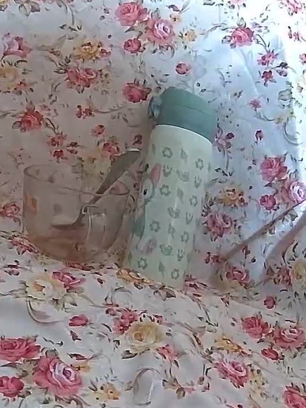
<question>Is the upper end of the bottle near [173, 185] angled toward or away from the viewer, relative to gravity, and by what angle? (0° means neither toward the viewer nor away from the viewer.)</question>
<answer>Away from the viewer by 17 degrees.</answer>
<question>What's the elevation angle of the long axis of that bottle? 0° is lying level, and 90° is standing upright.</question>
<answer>73 degrees.</answer>
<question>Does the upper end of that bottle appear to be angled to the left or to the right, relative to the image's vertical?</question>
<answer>To the right.</answer>
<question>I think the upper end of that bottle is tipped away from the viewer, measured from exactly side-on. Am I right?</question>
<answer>Yes.</answer>
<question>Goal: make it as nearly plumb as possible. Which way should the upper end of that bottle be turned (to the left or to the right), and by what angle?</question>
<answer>Turn it to the right by 1 degree.</answer>
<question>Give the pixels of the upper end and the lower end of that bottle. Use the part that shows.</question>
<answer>[185, 90] and [152, 279]</answer>
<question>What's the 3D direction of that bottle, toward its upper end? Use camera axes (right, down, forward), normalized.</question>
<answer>x=0.24, y=-0.97, z=0.09</answer>
